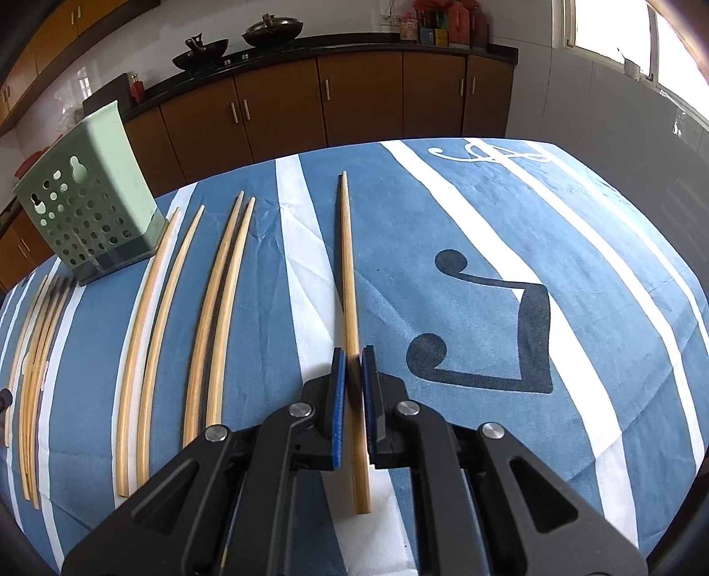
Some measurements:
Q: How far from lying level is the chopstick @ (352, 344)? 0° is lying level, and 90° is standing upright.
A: 0 deg.
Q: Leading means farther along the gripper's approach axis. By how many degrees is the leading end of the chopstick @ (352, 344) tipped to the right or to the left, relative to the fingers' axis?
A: 4 deg left.
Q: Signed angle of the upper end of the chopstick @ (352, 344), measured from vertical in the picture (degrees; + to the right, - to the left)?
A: -3
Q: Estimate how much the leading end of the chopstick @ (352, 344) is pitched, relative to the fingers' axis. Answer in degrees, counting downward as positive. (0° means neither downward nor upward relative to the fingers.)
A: -36
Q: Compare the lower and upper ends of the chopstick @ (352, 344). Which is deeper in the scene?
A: Upper.
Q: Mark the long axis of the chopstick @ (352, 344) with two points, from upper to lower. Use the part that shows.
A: (343, 171) and (363, 514)
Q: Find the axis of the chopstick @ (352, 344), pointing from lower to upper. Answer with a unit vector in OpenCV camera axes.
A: [-0.06, -0.77, 0.64]
